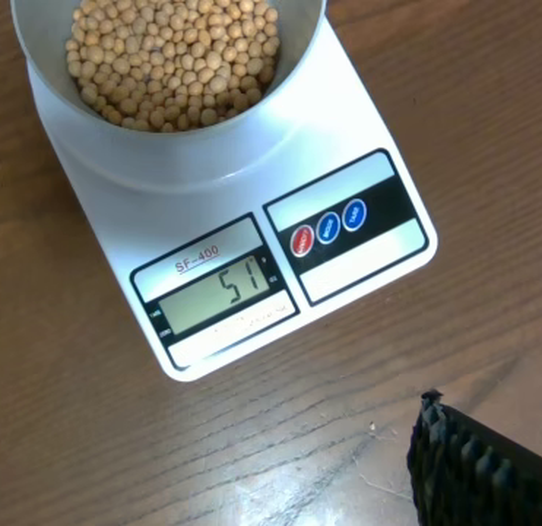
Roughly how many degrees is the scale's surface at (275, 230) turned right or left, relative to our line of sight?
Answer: right by 11 degrees
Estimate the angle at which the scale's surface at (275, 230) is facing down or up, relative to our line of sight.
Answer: up by 4 degrees
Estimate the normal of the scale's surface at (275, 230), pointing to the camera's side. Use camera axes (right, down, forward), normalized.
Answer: (0.19, 0.01, -0.98)
